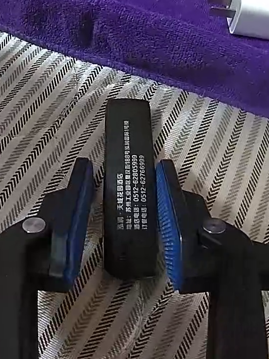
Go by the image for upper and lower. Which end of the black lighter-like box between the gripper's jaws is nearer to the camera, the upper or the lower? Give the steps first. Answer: Ends: lower 129,280; upper 128,98
Axis, upper to lower (right, down, forward): [0.02, 0.94, -0.34]
Result: the lower end
